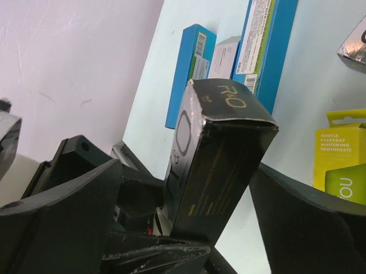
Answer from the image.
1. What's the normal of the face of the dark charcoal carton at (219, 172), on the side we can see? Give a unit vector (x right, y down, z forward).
[0.09, 0.63, -0.77]
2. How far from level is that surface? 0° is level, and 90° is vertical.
72°
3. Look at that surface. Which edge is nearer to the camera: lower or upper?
Upper
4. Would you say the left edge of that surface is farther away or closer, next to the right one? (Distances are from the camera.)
Closer
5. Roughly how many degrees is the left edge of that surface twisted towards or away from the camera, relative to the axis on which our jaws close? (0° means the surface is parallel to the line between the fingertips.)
Towards by 6°
